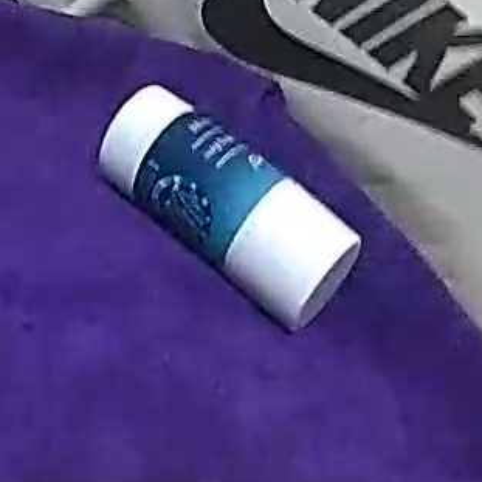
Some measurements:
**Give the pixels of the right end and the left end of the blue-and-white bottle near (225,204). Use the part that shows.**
(330,301) and (113,114)

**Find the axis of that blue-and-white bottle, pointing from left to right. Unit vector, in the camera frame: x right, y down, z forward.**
[0.74, 0.63, -0.22]

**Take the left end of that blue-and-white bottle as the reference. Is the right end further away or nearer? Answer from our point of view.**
Nearer

